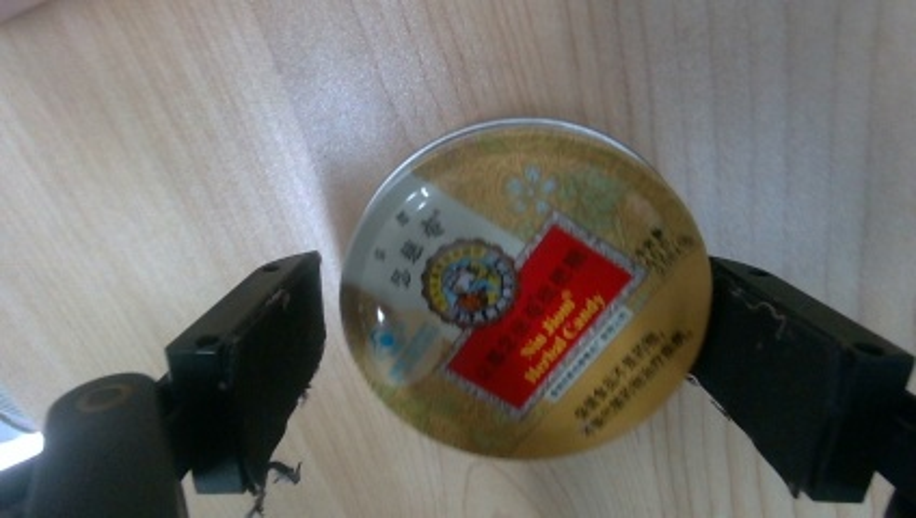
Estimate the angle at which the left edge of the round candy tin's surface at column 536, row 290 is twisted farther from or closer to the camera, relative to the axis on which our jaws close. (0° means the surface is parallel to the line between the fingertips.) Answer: 3 degrees farther from the camera
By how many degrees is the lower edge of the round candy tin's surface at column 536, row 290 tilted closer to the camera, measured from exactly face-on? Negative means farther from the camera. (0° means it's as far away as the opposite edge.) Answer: -20
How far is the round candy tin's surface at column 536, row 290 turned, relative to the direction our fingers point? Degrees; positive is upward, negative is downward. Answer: 2
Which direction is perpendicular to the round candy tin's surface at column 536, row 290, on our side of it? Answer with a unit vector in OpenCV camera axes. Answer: x=-0.04, y=0.28, z=-0.96
